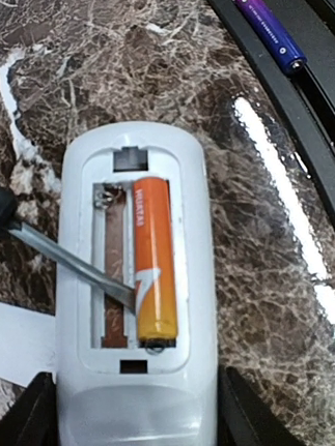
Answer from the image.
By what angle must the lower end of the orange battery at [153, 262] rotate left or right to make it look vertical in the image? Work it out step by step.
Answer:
Ends: lower [158, 347]; upper [148, 177]
Result: turn it 3 degrees left
